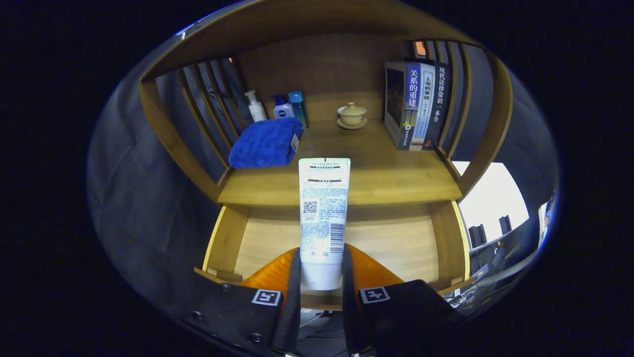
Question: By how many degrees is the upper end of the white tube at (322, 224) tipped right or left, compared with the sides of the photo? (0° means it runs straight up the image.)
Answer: 1 deg right.

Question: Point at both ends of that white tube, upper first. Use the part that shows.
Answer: (324, 157) and (321, 291)

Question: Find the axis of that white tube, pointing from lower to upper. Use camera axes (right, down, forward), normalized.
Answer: x=0.03, y=-0.98, z=0.22

